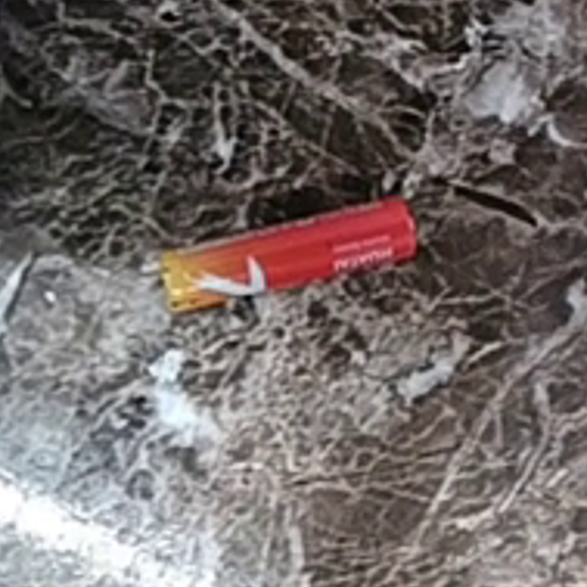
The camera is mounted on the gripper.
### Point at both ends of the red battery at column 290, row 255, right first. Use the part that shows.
column 414, row 223 and column 165, row 287

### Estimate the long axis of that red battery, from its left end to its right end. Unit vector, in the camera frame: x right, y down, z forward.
[0.96, -0.24, 0.14]

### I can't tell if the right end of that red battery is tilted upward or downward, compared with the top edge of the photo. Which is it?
Up.

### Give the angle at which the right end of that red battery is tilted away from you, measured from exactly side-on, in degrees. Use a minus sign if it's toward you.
9

